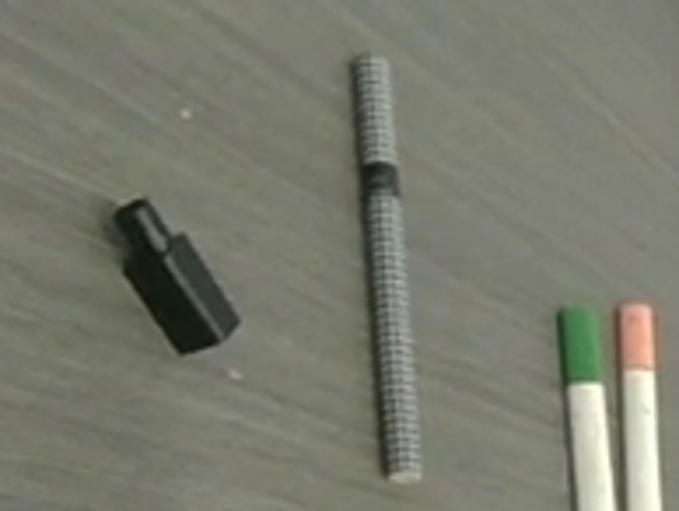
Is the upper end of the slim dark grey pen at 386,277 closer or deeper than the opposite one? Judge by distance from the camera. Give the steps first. Ends: upper 369,57; lower 403,481
Axis, lower to upper (right, down, forward): [-0.03, -0.90, 0.44]
Result: deeper
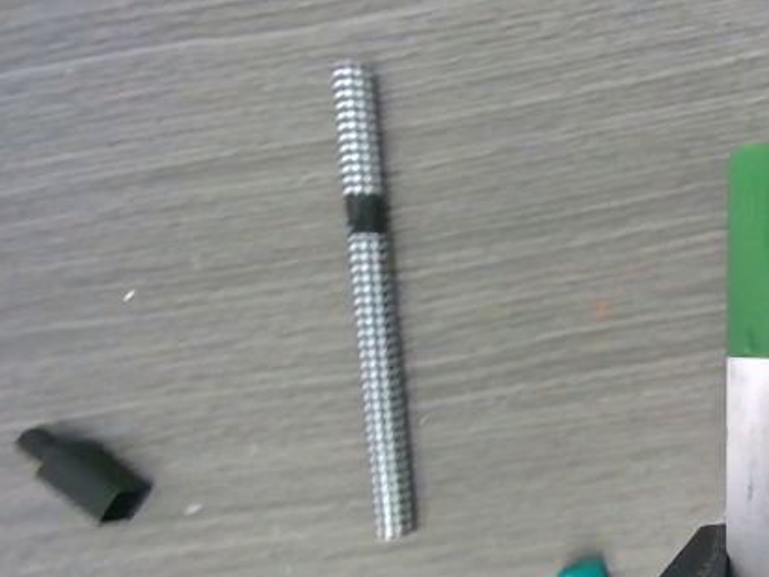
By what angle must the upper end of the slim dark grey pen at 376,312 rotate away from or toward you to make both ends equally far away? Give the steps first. Ends: upper 352,62; lower 398,539
Axis, lower to upper (right, down, forward): [-0.05, -0.99, 0.13]
Result: turn it toward me by 7 degrees
